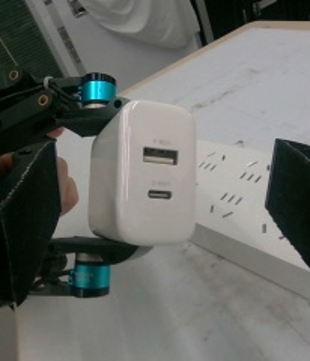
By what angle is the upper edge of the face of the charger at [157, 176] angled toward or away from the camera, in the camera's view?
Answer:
8° away from the camera
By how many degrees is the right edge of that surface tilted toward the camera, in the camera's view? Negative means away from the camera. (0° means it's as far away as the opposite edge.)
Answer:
-20
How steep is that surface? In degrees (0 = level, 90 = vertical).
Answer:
61°
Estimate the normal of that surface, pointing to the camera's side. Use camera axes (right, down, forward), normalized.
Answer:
(0.33, -0.13, -0.93)
